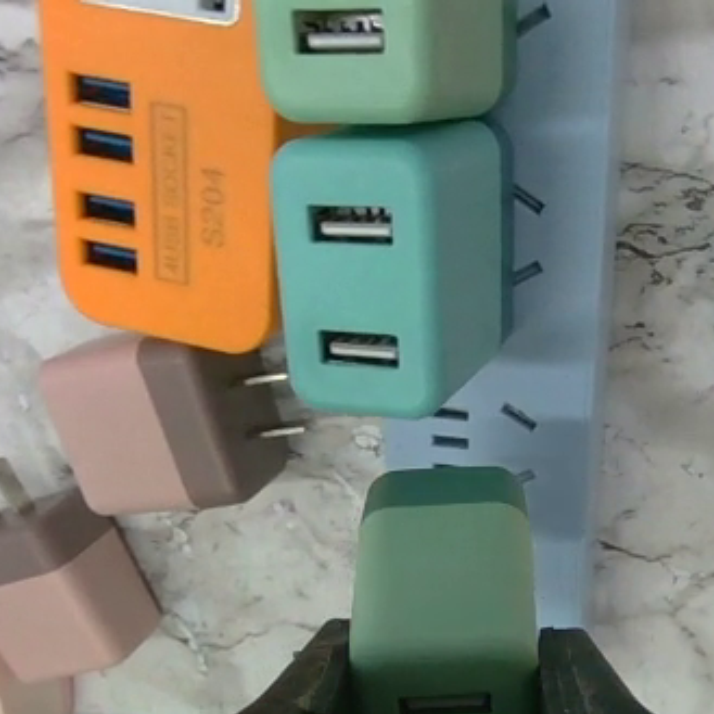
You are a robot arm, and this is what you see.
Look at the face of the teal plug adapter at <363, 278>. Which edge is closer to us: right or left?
the right edge
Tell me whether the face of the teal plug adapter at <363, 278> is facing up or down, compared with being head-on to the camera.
down
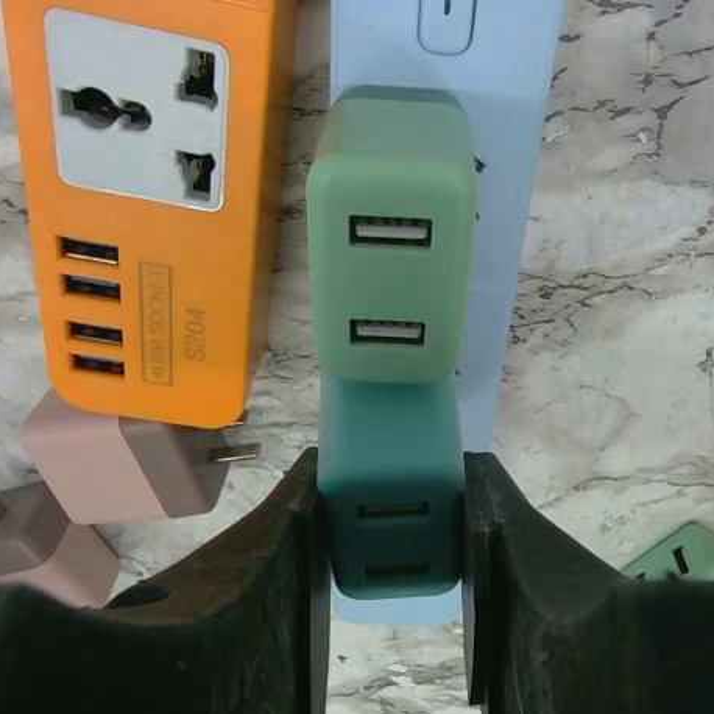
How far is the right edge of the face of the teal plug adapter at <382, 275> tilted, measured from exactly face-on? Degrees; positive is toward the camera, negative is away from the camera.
2
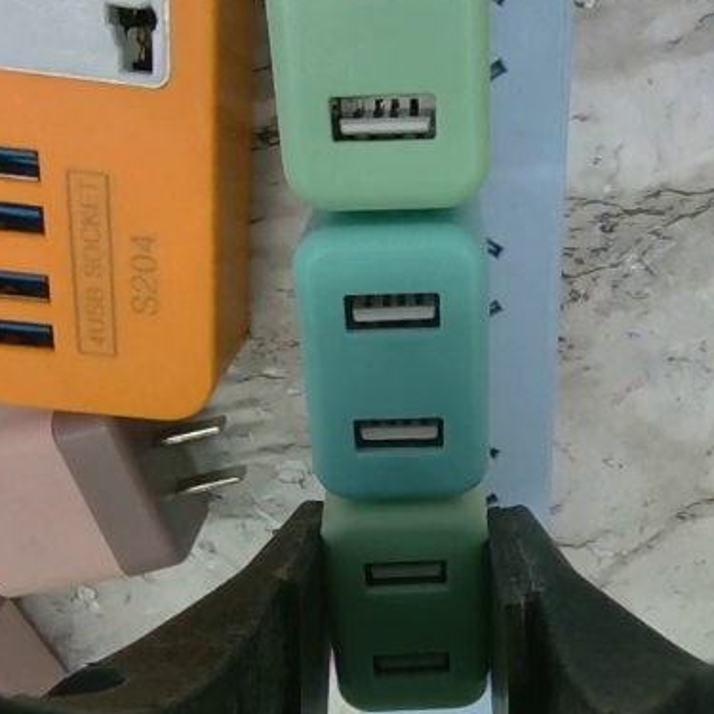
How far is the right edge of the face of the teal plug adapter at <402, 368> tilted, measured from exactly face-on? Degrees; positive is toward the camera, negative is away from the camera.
1
